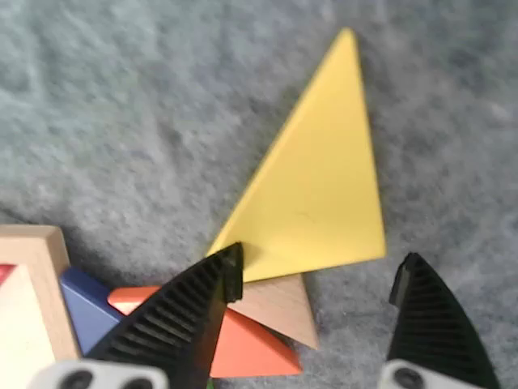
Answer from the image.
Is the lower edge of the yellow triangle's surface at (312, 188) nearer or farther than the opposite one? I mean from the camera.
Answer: farther
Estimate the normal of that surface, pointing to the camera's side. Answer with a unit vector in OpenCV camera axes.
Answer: x=-0.08, y=0.41, z=-0.91
